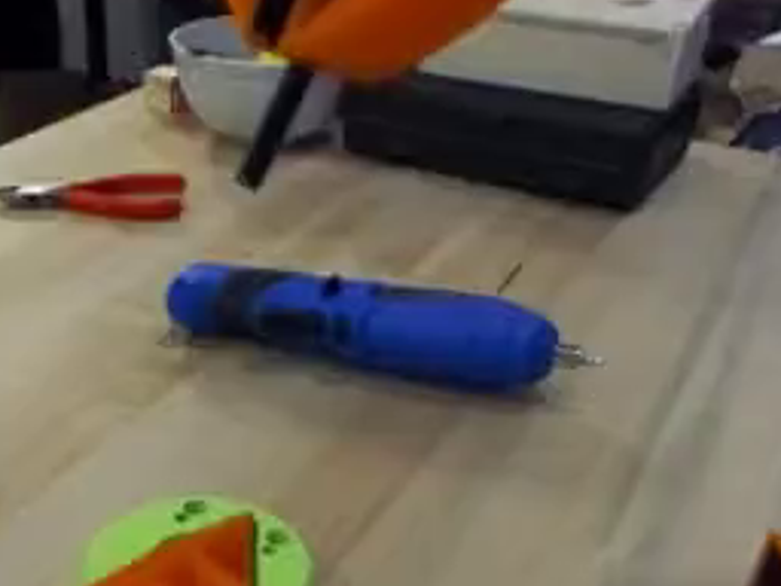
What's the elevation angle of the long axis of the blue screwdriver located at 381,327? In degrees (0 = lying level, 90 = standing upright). 2°
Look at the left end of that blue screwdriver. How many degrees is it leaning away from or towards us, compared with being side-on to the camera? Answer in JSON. {"direction": "away", "degrees": 14}
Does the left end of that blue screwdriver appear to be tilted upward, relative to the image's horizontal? yes
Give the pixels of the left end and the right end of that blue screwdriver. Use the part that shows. 168,291 and 602,364
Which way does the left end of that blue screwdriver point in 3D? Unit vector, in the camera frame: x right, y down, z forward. (-0.96, -0.16, 0.23)
